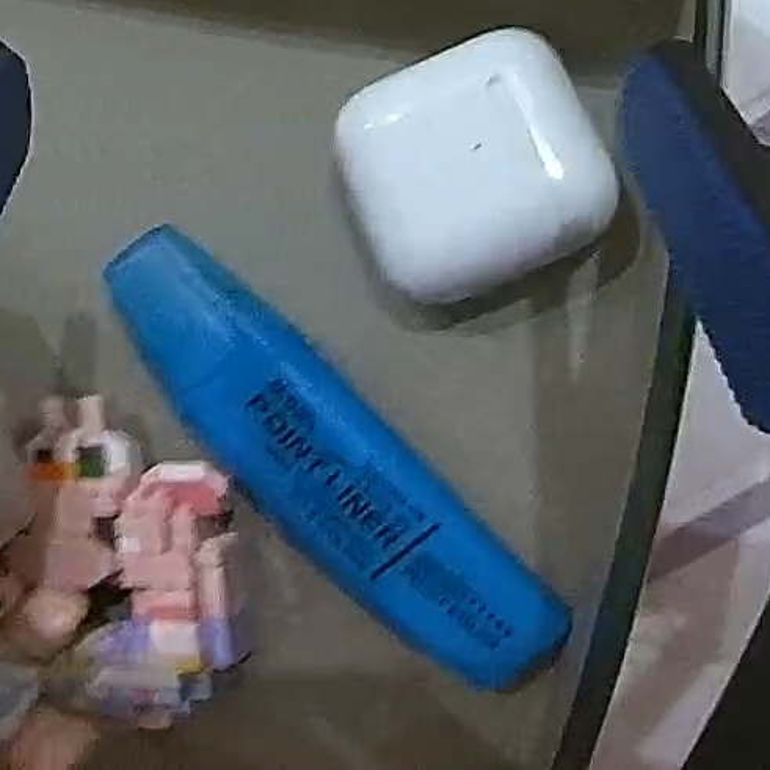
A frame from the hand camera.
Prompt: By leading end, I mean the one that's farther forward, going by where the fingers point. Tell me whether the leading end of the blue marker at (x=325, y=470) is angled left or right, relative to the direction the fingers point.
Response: left

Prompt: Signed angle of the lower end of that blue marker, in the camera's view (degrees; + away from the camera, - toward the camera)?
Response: 0

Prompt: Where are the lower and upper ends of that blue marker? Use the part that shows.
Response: (x=545, y=669) and (x=124, y=246)

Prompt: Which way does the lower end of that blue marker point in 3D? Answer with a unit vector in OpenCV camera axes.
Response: x=0.68, y=0.73, z=-0.02

